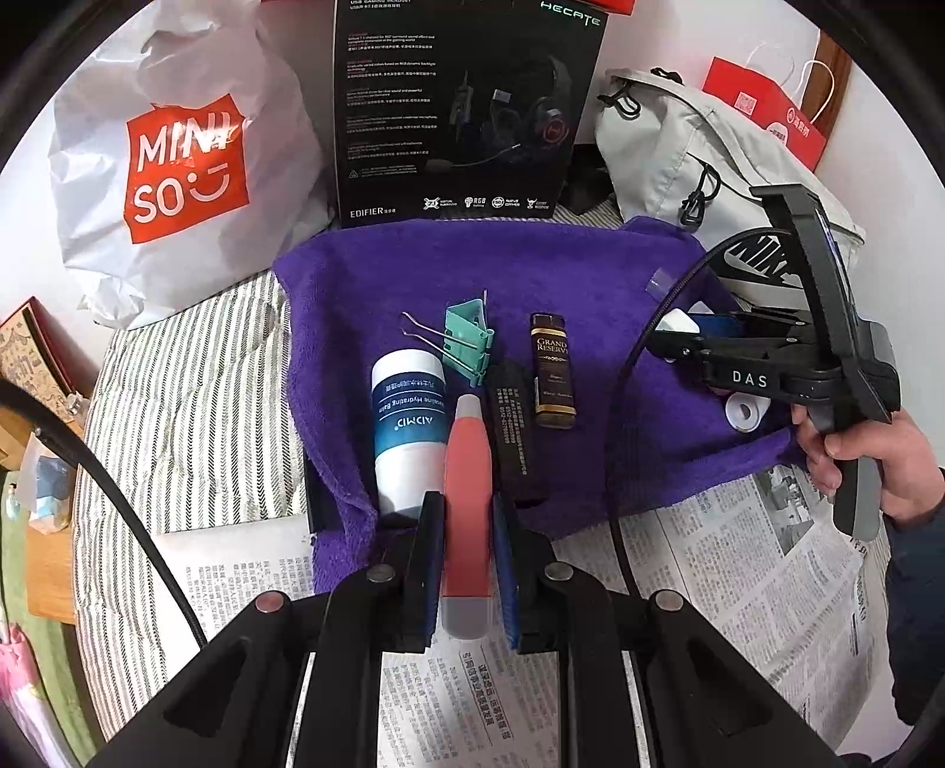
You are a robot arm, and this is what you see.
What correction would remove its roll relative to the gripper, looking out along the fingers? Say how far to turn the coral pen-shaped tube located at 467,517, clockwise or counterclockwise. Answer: Turn it 1 degree counterclockwise
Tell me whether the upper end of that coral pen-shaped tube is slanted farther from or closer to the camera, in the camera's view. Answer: Farther from the camera
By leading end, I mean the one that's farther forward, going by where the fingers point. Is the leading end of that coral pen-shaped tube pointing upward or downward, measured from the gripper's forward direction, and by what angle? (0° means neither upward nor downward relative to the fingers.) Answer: 47 degrees upward
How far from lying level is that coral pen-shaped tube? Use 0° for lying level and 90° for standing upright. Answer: 2 degrees
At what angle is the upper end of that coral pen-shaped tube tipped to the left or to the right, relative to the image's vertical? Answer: 1 degree to the right
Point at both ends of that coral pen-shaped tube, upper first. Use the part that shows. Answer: 469,394 and 465,639
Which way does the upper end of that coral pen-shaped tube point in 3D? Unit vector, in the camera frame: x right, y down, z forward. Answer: (0.01, -0.85, 0.53)
